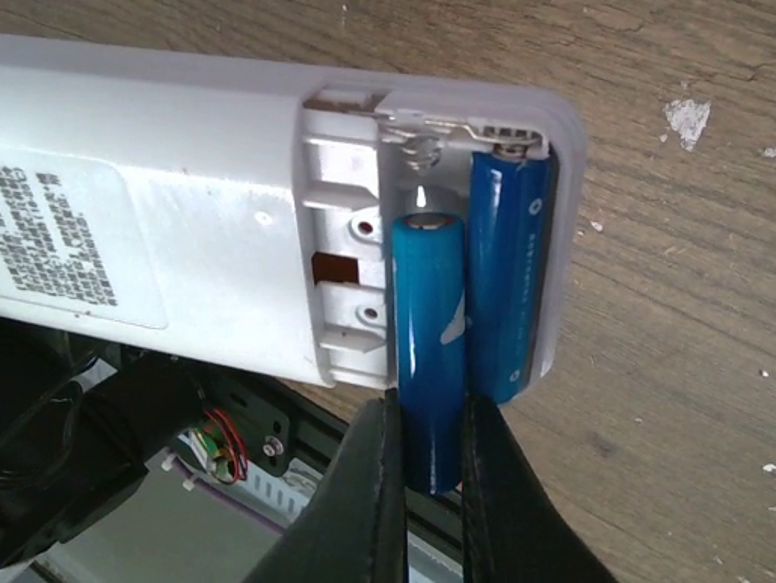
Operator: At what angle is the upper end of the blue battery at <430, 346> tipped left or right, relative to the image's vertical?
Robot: 1 deg left
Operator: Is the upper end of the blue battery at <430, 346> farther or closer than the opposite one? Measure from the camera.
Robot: Closer
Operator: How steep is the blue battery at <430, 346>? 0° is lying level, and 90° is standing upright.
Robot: 4 deg
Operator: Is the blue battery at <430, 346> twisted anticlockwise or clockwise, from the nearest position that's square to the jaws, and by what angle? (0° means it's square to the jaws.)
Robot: 0 deg
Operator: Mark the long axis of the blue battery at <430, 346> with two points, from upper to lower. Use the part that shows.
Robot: <428, 212> and <432, 493>
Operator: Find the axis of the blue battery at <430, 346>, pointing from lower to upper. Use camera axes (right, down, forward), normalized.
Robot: [-0.04, -0.91, -0.41]
